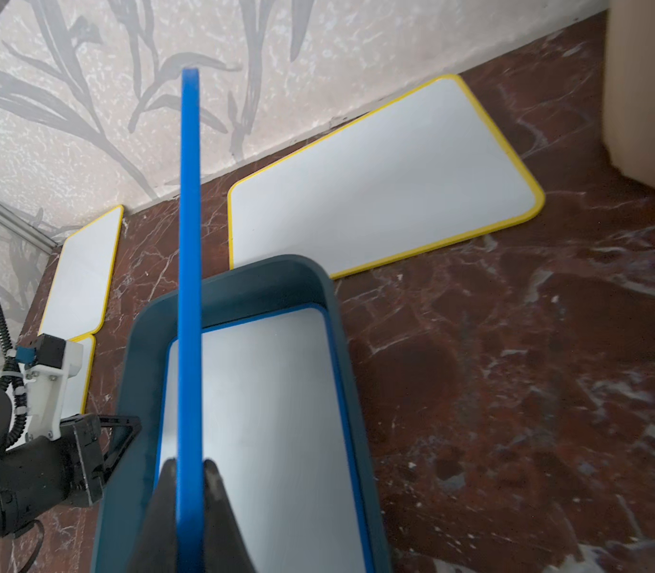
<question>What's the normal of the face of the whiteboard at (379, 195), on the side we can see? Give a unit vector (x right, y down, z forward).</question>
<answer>(-0.26, -0.45, -0.85)</answer>
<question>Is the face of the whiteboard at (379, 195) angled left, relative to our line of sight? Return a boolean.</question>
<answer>True</answer>
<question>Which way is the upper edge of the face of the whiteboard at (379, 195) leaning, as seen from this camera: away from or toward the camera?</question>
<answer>Away.</answer>
